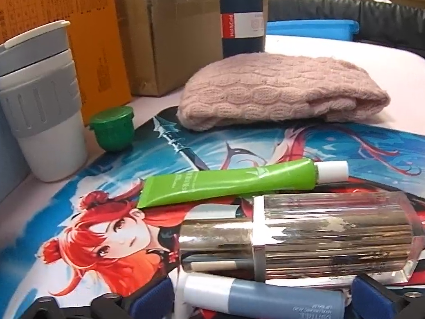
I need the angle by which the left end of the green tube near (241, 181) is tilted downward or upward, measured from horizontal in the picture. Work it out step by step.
Ends: left (135, 194); right (348, 170)
Result: Down by 6 deg
